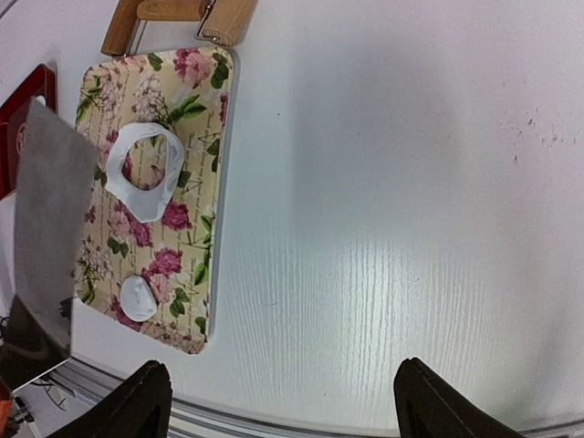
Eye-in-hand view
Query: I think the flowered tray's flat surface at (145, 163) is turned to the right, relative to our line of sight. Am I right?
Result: No.
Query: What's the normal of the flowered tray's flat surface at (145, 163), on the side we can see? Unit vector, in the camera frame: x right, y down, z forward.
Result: x=-0.29, y=0.13, z=-0.95
